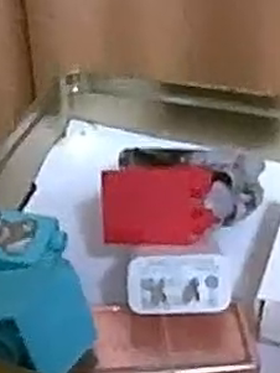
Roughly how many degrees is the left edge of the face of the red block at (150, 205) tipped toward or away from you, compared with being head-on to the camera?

away from me by 1°

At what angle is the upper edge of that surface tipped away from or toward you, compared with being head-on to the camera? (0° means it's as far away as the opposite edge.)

toward me by 1°

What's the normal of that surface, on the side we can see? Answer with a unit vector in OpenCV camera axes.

(-0.03, 0.00, -1.00)

